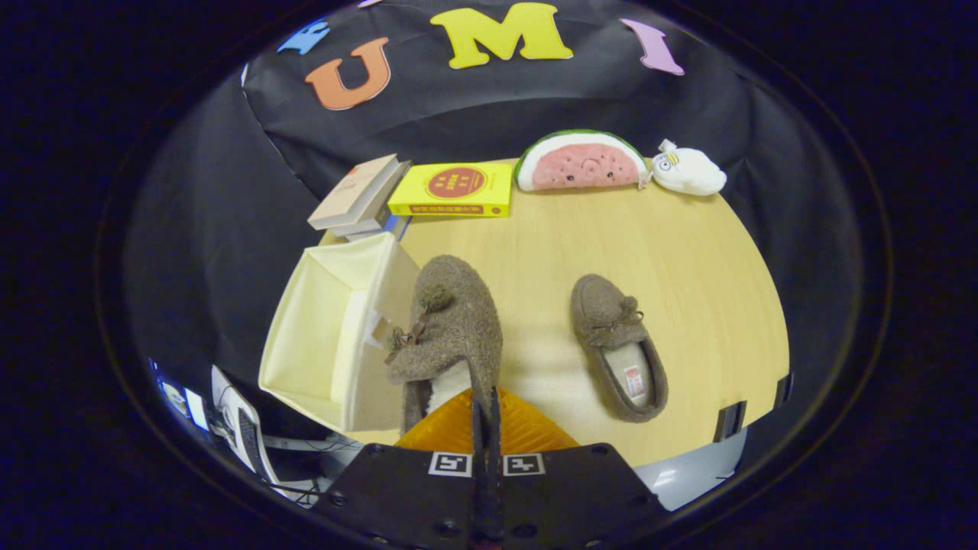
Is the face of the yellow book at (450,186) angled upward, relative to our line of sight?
yep

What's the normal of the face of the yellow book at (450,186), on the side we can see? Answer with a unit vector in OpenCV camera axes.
x=-0.03, y=-0.49, z=-0.87

